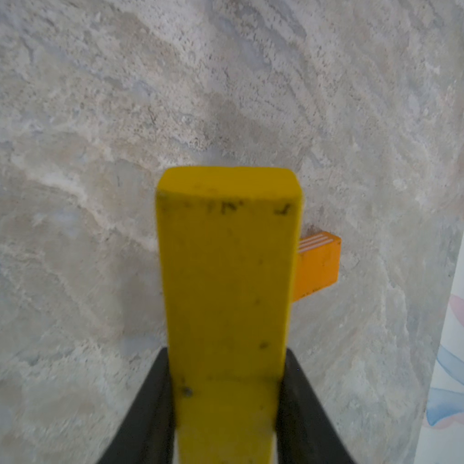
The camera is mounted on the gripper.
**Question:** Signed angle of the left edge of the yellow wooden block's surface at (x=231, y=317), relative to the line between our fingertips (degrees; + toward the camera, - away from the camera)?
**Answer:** 2

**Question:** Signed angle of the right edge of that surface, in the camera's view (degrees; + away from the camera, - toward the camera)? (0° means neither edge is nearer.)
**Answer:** 3

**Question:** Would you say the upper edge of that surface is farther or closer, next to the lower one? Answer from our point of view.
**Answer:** closer

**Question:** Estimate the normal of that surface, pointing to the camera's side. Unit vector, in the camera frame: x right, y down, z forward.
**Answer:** x=0.03, y=0.45, z=-0.89

